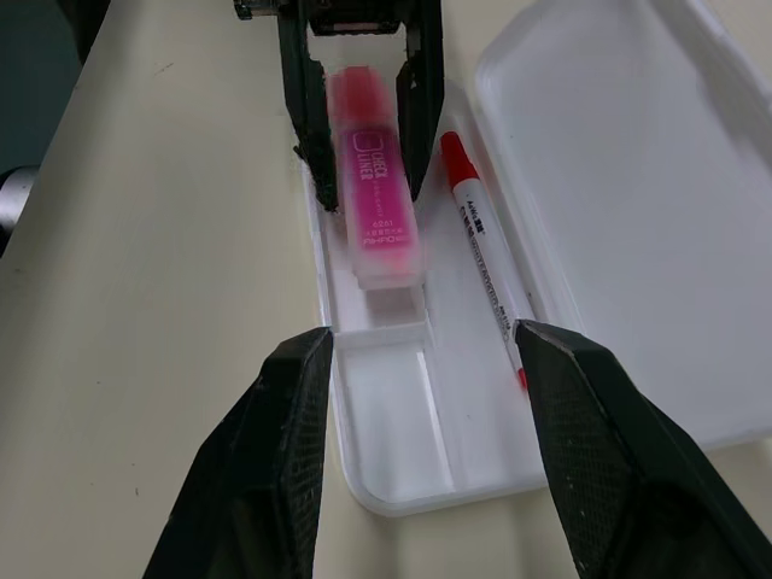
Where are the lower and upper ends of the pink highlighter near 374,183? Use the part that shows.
393,290 and 353,67
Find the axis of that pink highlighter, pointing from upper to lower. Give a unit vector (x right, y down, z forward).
(0.15, 0.90, -0.41)
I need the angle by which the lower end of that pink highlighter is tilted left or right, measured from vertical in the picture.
right by 10 deg
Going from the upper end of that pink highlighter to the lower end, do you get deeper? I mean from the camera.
no
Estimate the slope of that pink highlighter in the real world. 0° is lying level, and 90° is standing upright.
1 deg
